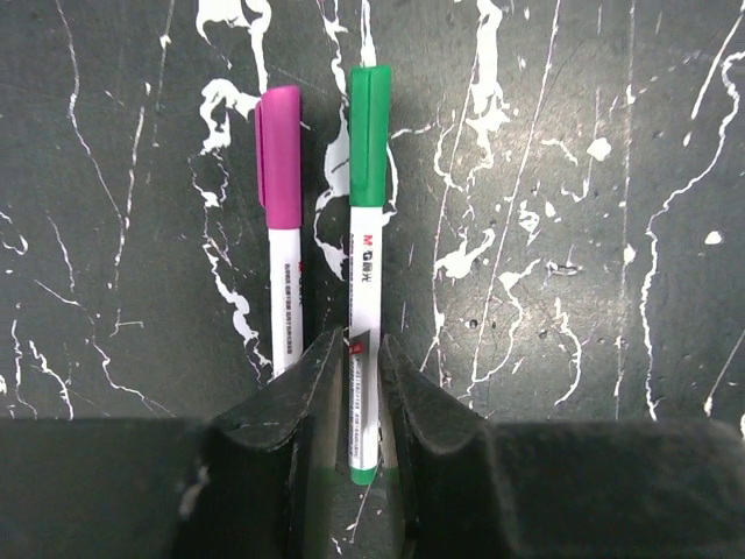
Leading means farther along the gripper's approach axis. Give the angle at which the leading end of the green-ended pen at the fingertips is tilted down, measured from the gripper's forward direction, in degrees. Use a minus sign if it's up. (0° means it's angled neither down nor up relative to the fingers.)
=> -55
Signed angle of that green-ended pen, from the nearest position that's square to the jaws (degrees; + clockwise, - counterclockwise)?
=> 1
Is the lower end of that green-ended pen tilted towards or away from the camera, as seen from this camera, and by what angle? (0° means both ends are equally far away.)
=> Away by 18 degrees.
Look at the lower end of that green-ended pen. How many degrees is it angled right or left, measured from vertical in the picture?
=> Left by 1 degree.
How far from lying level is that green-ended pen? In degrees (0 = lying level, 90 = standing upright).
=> 0 degrees.
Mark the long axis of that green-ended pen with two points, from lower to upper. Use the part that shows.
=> (362,483) and (369,66)
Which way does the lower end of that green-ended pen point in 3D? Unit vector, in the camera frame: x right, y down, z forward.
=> (-0.02, 0.97, 0.26)
